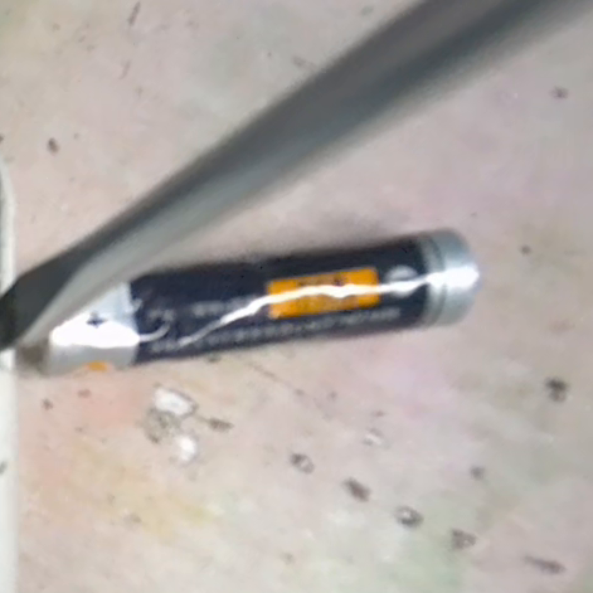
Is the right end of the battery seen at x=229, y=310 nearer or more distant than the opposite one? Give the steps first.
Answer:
Ends: right x=477, y=267; left x=32, y=344
Axis, left to right (right, down, forward): x=0.89, y=-0.14, z=0.43
Result: More distant
